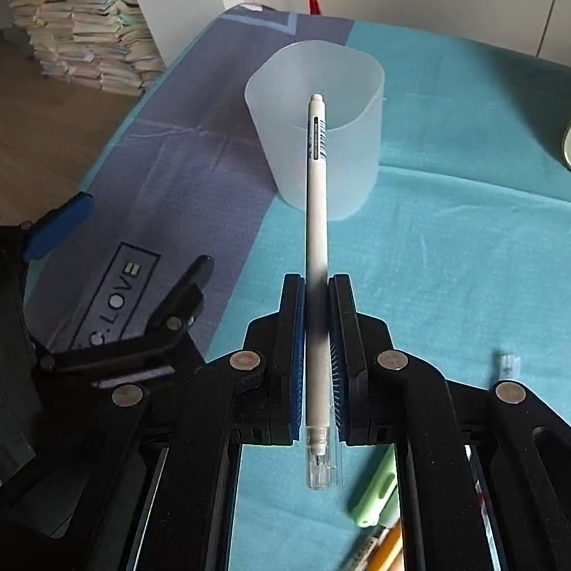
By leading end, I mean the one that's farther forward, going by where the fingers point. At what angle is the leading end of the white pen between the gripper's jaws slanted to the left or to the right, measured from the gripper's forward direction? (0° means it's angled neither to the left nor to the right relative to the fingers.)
Left by 1°

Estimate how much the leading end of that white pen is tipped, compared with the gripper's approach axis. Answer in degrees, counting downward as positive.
-37

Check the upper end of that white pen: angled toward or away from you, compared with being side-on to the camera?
Away

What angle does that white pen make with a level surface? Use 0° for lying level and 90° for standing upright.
5°

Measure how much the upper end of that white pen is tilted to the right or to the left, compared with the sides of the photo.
Left by 1°

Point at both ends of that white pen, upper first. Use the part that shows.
(314, 94) and (319, 489)

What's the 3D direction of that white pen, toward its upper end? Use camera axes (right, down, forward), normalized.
x=0.03, y=-0.92, z=0.40

